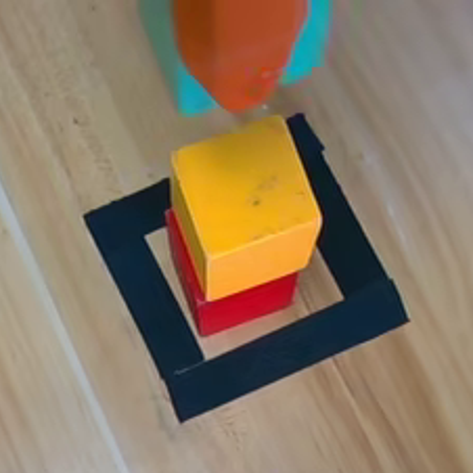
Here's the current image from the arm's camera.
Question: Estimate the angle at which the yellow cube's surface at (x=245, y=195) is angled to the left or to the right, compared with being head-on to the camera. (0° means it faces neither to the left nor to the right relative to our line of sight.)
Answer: 2 degrees right

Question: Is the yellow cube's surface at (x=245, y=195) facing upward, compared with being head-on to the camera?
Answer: yes

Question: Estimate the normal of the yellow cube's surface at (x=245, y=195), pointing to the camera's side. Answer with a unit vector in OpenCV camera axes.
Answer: (0.02, -0.43, -0.90)

